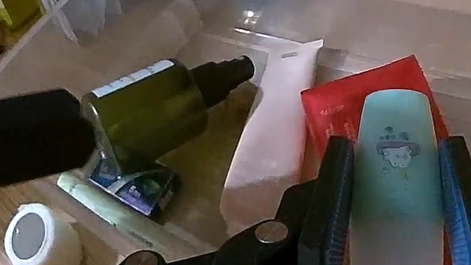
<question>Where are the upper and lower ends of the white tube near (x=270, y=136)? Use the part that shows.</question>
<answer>(x=303, y=34) and (x=242, y=239)</answer>
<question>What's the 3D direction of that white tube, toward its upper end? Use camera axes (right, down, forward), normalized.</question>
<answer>(0.30, -0.79, 0.53)</answer>
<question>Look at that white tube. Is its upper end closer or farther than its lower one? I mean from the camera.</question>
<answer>farther</answer>
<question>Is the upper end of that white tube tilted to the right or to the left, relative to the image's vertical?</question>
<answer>to the right</answer>
